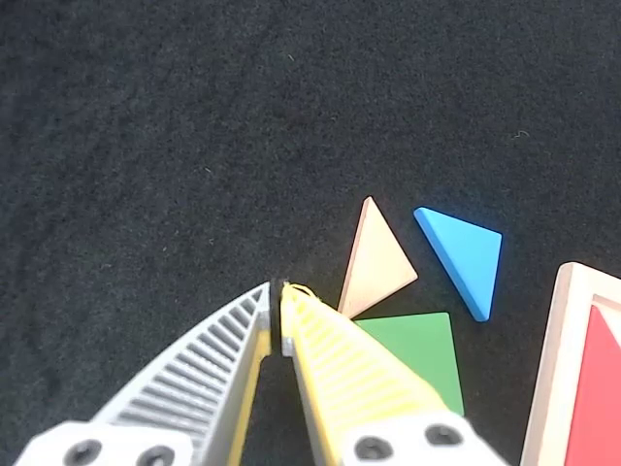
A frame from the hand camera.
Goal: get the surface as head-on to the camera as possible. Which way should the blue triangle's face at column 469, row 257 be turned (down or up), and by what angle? Turn it 11 degrees down
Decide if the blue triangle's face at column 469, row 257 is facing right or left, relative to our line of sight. Right
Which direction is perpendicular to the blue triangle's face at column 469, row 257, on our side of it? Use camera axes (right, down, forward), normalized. [0.13, -0.22, -0.97]
